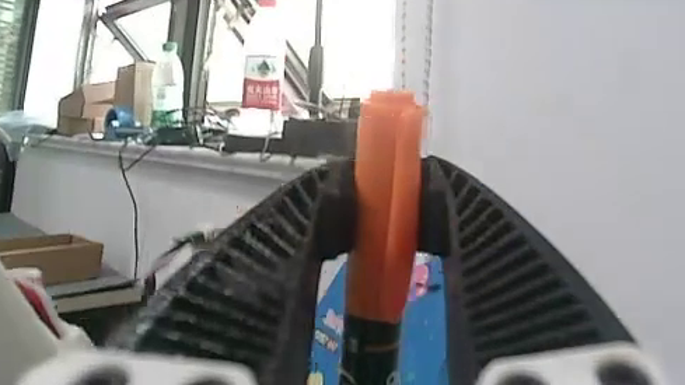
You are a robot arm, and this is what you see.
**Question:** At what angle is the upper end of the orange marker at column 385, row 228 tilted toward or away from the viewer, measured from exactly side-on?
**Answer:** 17 deg toward

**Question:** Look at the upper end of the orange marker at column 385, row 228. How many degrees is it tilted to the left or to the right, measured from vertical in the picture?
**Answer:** 5 deg right

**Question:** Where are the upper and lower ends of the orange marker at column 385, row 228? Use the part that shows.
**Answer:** column 398, row 91 and column 370, row 384

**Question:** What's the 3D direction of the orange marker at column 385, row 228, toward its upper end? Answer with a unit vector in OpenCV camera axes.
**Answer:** (0.08, -0.97, -0.24)

